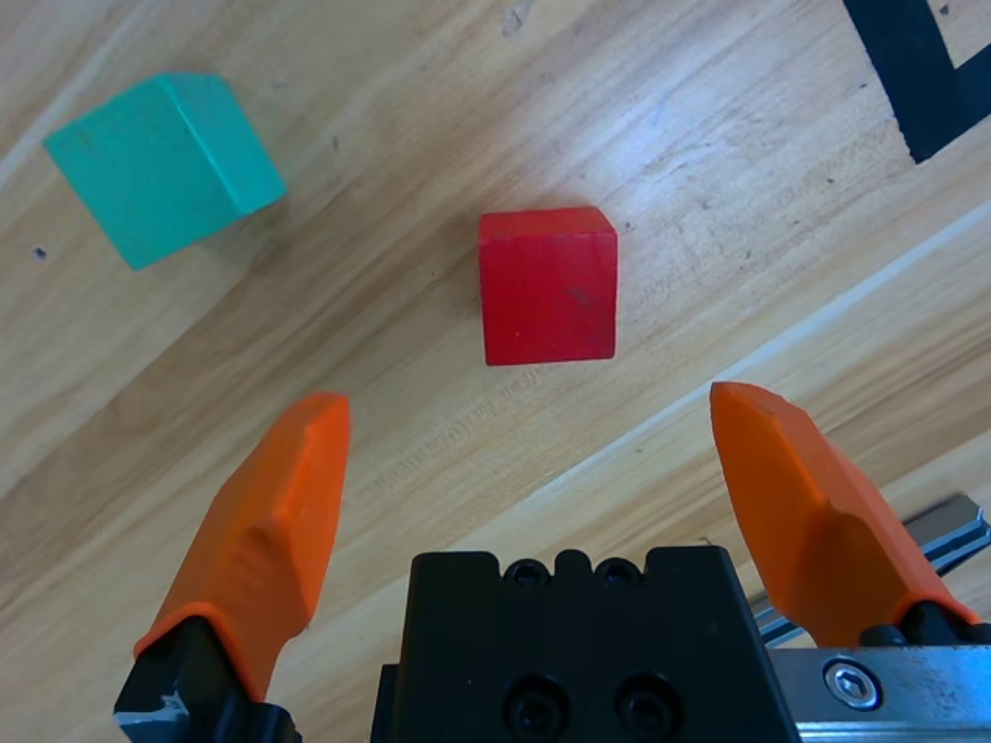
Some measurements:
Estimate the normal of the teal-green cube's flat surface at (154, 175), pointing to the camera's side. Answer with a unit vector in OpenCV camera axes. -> [0.01, 0.41, -0.91]
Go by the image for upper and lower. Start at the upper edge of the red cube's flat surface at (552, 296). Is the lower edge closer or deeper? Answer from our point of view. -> Deeper.
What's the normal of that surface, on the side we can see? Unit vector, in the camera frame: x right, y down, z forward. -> [0.01, 0.42, -0.91]
